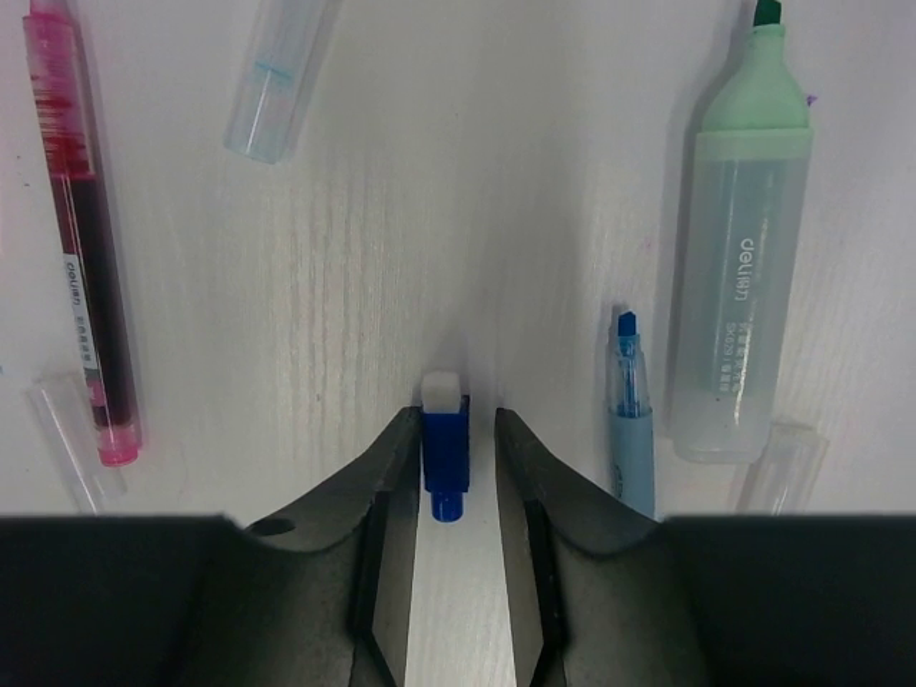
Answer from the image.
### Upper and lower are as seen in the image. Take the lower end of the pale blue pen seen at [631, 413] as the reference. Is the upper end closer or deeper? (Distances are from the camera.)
closer

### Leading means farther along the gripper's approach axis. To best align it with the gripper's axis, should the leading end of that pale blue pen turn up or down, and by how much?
turn it 51 degrees down

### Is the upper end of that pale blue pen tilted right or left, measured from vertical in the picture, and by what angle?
3 degrees left

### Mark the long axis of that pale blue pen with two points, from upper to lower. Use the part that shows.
[625, 312] and [636, 517]

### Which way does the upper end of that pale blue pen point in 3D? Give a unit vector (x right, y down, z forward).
[-0.12, -0.98, -0.18]

